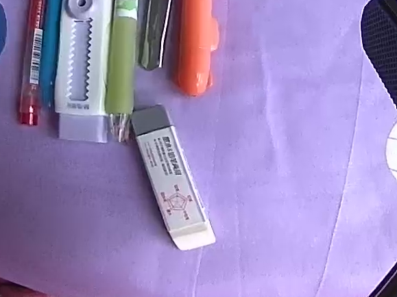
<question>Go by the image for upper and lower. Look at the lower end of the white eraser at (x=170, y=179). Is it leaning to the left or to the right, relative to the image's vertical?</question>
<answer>to the right</answer>
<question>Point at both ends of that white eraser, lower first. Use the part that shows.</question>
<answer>(x=197, y=248) and (x=146, y=107)</answer>
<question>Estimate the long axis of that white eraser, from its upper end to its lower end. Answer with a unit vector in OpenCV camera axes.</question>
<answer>x=0.32, y=0.95, z=-0.01</answer>
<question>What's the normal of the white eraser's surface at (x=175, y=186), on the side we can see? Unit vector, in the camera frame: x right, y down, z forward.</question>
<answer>x=-0.06, y=0.02, z=-1.00</answer>
